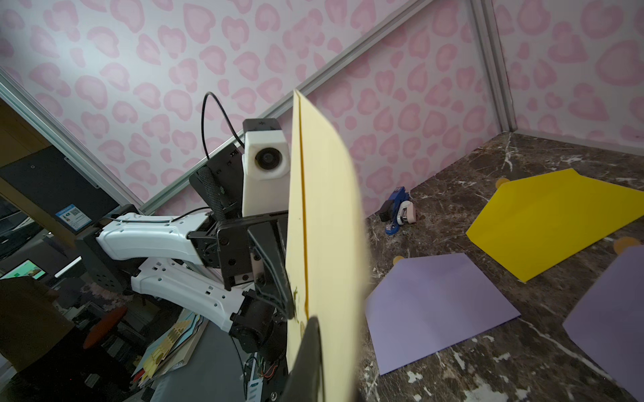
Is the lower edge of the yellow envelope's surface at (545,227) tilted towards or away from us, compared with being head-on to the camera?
towards

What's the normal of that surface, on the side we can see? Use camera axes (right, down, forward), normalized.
(-0.55, -0.74, -0.39)

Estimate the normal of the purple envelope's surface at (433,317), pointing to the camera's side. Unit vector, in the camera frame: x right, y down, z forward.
(-0.55, -0.74, -0.40)

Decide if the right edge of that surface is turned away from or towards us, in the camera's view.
towards

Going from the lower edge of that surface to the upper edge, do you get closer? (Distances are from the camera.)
no

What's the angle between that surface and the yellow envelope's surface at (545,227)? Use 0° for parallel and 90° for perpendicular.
1 deg

